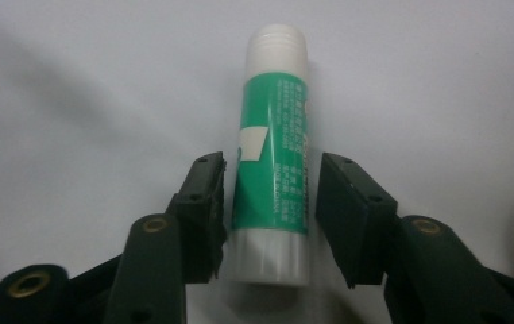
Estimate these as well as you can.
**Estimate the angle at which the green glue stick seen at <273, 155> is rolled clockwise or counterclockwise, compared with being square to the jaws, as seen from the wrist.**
Clockwise by 6°.

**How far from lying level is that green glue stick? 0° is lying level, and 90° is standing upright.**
1°.

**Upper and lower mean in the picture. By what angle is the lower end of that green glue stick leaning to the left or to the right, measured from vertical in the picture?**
To the left by 3°.

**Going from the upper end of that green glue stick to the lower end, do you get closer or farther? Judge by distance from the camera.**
Closer.

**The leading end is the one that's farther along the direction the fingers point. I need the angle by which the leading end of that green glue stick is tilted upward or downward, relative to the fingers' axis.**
Upward by 49°.

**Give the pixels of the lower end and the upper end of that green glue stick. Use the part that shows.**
<267, 283> and <279, 24>

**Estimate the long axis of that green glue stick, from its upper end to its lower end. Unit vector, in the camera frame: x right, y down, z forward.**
[-0.06, 0.92, -0.39]

